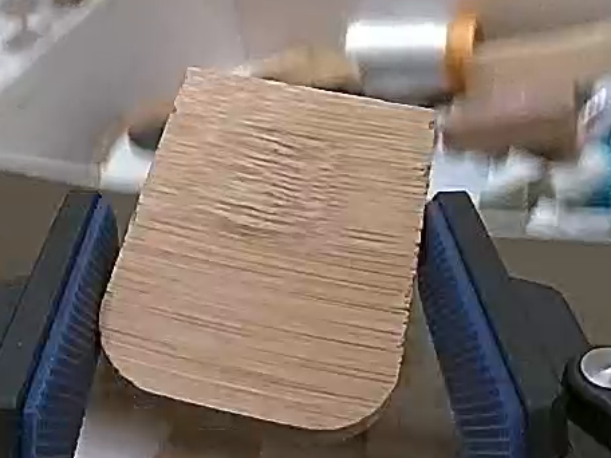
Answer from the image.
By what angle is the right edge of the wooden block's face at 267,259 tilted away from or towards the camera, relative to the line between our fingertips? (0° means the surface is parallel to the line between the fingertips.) 2° towards.
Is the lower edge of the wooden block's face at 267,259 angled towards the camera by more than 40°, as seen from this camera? No.
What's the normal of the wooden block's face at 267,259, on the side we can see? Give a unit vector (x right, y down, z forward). x=0.00, y=-0.42, z=-0.91
